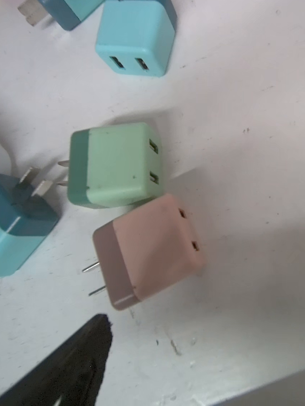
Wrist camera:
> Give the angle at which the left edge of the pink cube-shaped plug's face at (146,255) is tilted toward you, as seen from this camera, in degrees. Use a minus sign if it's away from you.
-21
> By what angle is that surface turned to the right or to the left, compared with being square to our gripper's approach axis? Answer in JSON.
{"direction": "left", "degrees": 4}
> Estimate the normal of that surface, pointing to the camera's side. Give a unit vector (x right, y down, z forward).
x=-0.35, y=-0.14, z=-0.93
